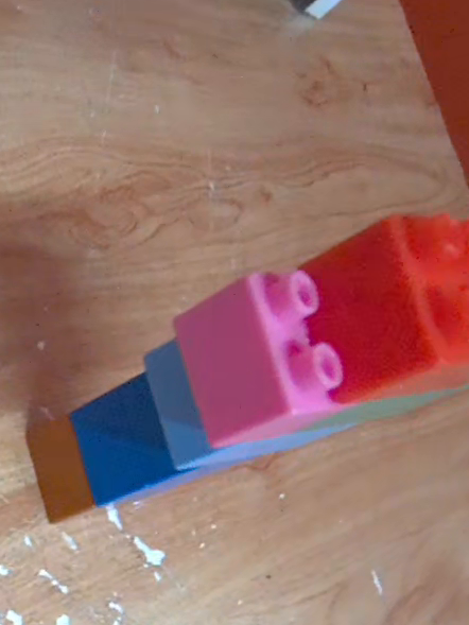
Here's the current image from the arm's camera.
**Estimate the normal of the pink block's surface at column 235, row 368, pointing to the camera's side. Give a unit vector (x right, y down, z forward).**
(-0.51, 0.06, -0.86)

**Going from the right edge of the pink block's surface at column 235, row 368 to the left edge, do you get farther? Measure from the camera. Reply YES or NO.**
YES

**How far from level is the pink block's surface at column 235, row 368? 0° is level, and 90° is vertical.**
86 degrees.

